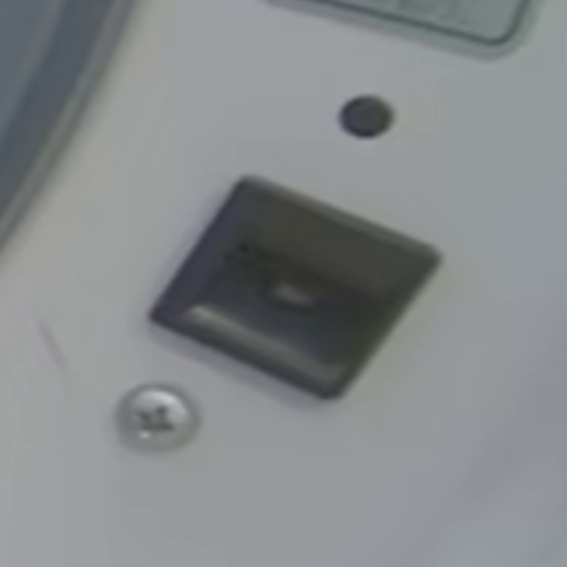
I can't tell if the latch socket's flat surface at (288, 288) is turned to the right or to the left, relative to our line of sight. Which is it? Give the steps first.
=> Normal (right, down, forward): (-0.20, 0.17, -0.97)
Result: left
